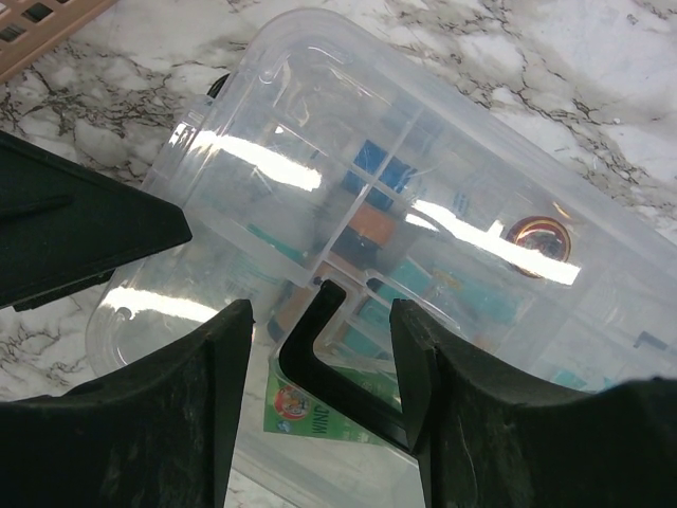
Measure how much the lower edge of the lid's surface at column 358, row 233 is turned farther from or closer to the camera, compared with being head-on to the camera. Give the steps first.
Normal (right, down, forward): (-0.02, 0.16, -0.99)
Result: farther by 6°
